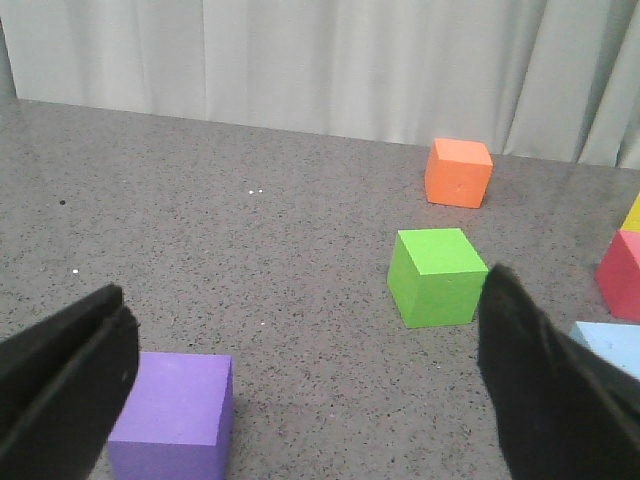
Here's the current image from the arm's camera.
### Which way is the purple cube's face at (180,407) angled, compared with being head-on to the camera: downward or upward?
up

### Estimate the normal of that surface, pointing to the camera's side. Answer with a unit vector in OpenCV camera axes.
x=0.09, y=-0.79, z=-0.60

